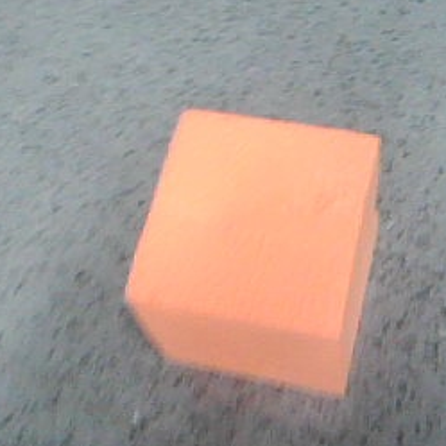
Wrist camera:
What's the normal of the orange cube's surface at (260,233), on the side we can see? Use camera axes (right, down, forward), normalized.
(-0.14, -0.36, -0.92)
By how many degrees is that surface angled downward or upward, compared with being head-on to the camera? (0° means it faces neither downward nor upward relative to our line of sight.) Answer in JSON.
{"direction": "up", "degrees": 21}
